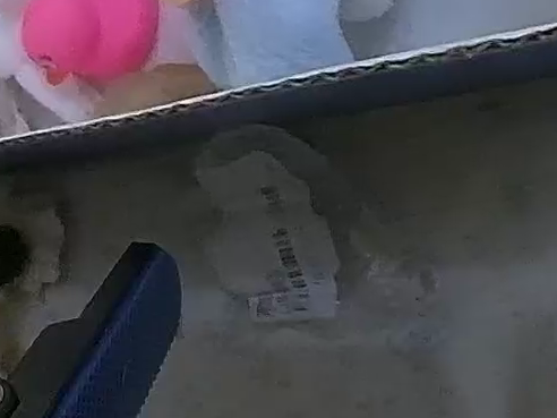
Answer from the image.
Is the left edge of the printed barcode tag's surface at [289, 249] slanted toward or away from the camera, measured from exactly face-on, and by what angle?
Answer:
away by 24°
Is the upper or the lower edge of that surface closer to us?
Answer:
upper
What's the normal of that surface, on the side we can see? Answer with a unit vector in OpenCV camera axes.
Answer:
[-0.40, 0.27, -0.88]
